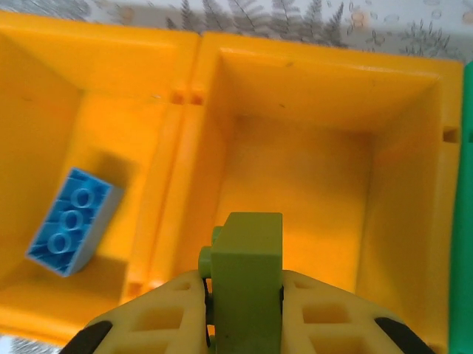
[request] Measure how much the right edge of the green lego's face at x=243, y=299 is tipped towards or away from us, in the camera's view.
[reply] towards by 6 deg
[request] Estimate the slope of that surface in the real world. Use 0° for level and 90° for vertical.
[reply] 24 deg
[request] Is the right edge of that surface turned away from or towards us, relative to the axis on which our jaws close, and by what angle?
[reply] towards by 6 deg
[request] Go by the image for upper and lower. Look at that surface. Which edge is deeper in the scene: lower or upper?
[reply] lower
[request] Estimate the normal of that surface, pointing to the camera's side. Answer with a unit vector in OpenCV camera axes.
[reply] (-0.10, 0.23, -0.97)
